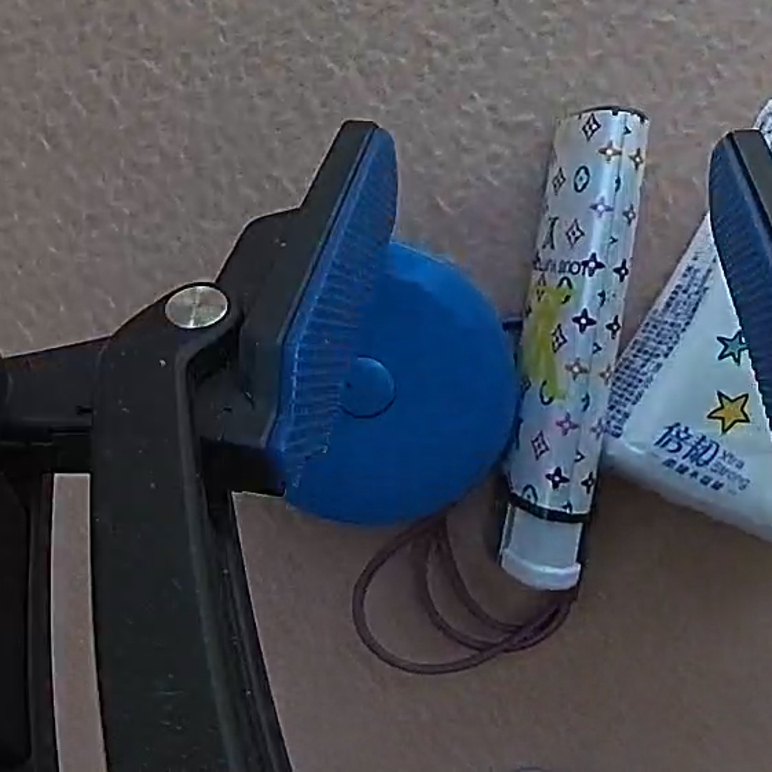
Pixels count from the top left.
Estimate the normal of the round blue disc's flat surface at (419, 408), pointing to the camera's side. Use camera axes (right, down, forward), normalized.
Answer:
[0.00, 0.19, -0.98]
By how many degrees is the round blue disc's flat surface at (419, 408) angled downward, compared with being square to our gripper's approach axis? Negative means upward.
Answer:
-36
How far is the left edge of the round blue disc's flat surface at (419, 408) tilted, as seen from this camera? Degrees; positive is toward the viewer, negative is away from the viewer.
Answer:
2
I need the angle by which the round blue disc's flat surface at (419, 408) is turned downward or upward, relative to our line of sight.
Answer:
Down by 13°
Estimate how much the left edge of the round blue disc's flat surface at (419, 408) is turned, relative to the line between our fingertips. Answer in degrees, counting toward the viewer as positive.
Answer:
10
